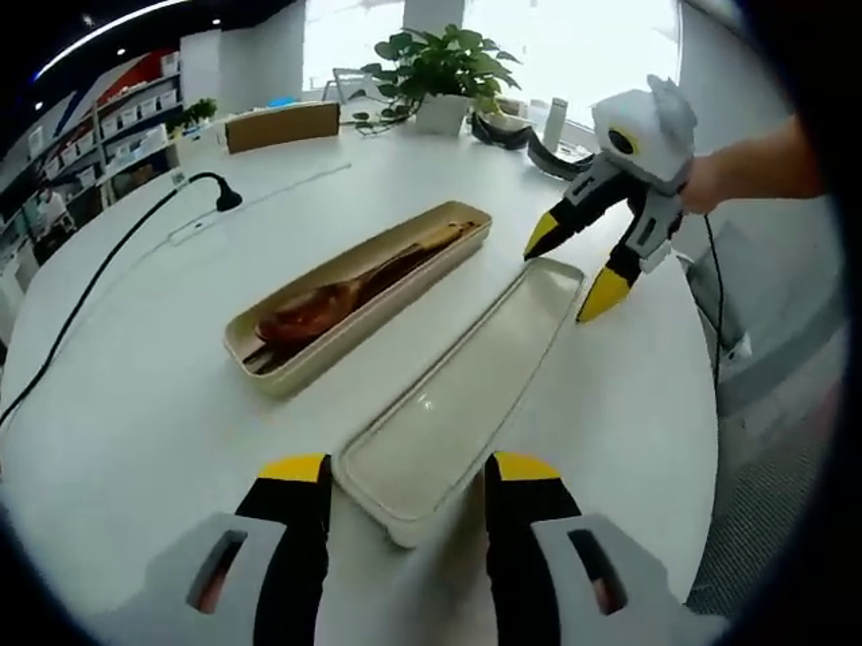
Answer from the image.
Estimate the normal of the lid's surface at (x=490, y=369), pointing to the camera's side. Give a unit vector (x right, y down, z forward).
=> [0.14, -0.67, -0.73]
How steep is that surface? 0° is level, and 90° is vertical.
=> 1°
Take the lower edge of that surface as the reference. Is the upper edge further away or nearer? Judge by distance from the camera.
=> further away
